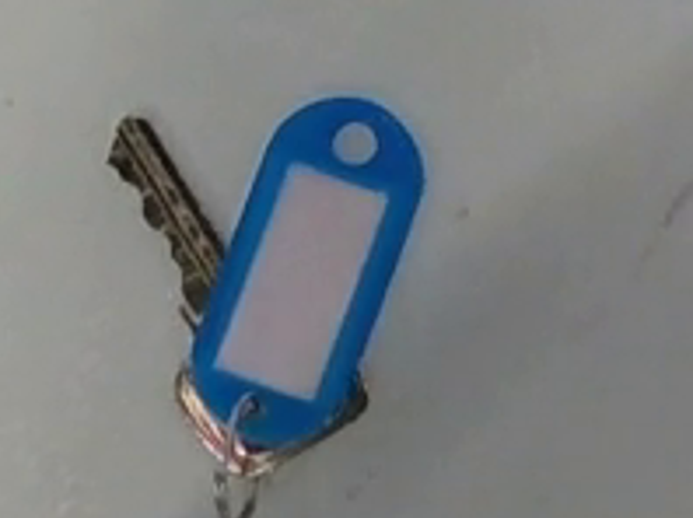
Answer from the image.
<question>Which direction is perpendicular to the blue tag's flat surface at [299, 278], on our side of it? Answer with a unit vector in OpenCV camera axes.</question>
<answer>x=0.00, y=-0.20, z=-0.98</answer>
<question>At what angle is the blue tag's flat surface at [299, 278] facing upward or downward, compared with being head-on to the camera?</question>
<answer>Upward by 11 deg</answer>
